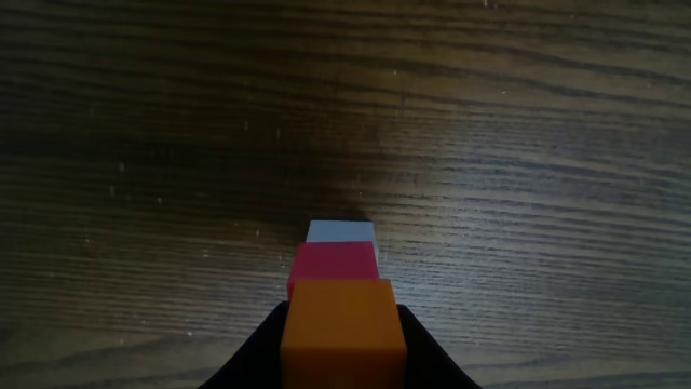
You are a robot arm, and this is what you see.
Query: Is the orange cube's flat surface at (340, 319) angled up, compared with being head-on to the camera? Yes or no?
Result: yes
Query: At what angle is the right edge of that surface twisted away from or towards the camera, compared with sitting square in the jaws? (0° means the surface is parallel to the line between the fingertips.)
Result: 0 deg
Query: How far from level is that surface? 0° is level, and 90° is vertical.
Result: 80 deg
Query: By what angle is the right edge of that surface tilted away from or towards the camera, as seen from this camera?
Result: 3 deg away from the camera
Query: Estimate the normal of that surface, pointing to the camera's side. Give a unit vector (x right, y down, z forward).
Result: x=0.04, y=-0.90, z=-0.44
